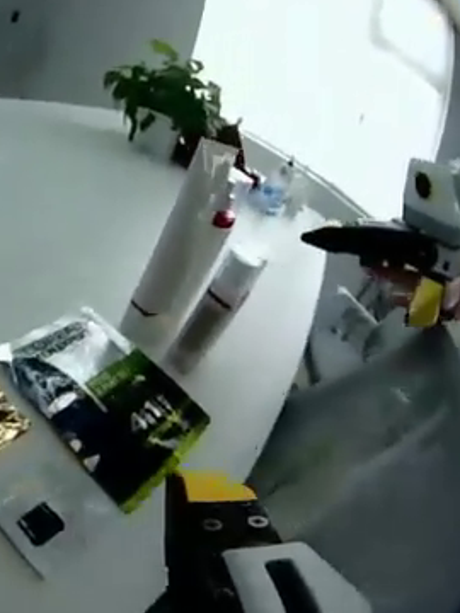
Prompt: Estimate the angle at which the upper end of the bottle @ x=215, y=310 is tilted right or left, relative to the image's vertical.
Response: right by 33 deg

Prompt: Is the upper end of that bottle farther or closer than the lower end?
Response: closer

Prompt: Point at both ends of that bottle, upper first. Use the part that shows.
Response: x=251, y=249 and x=175, y=368

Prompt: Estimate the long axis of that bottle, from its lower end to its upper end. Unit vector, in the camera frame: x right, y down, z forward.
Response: [0.53, -0.75, -0.39]

